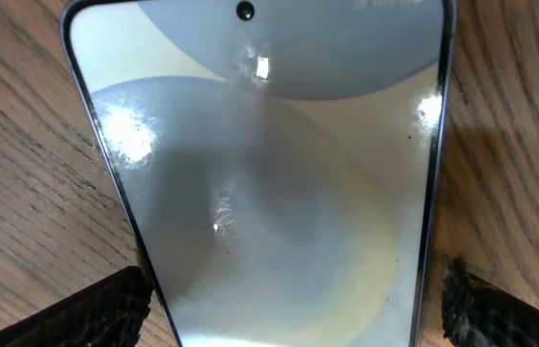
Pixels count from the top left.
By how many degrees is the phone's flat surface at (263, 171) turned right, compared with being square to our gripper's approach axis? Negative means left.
-1
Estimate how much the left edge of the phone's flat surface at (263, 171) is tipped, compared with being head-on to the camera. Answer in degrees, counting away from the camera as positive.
8
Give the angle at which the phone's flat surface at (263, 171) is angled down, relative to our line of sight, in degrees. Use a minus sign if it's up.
24
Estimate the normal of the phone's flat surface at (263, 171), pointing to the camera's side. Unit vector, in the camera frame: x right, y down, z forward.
(-0.11, 0.42, -0.90)
